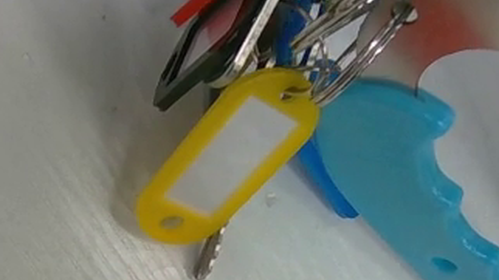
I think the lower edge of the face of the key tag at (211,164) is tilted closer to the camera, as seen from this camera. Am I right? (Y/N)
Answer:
N
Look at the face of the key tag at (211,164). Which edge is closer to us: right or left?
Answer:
Left
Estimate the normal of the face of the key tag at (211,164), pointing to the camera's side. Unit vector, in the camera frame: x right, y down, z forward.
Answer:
(0.17, 0.62, -0.77)
